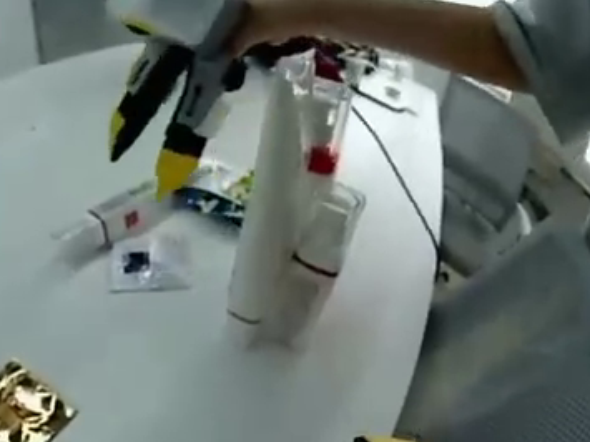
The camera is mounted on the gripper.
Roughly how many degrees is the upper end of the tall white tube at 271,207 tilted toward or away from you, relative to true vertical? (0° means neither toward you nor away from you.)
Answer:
3 deg toward me
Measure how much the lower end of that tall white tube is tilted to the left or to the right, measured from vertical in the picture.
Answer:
10 deg to the left
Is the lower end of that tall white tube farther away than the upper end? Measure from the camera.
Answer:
yes
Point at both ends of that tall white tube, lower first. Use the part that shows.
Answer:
240,344 and 290,70
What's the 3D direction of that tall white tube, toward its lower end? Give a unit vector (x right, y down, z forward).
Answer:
(-0.21, 0.77, 0.60)
